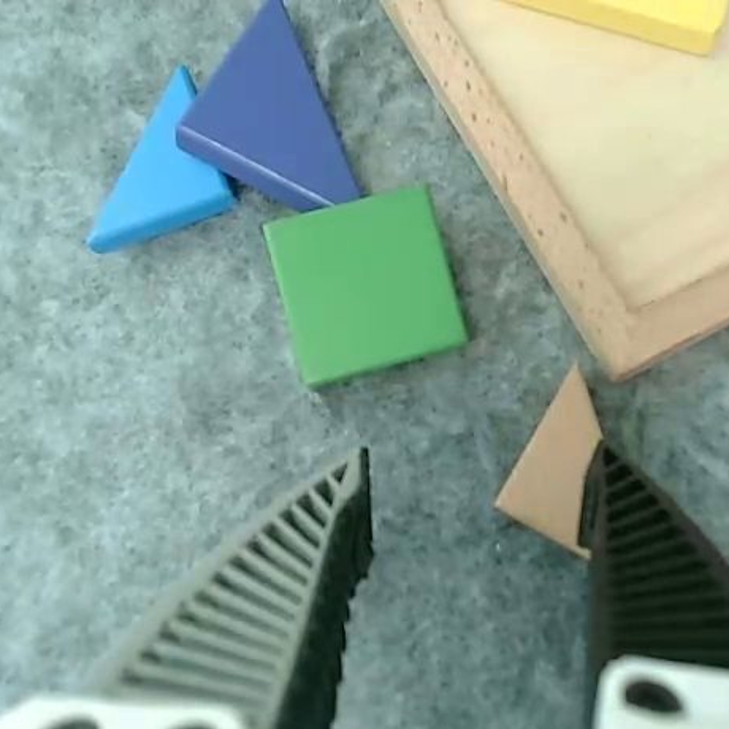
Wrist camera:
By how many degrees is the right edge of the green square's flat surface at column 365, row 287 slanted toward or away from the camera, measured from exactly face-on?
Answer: 4° toward the camera.
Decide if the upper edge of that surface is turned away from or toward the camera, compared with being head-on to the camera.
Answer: Away from the camera.
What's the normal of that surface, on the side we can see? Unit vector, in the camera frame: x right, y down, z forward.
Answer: [-0.07, -0.10, -0.99]
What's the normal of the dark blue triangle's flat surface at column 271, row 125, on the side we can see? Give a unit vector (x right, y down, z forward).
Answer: [-0.03, -0.19, -0.98]
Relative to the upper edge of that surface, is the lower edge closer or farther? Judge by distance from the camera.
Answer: Closer.
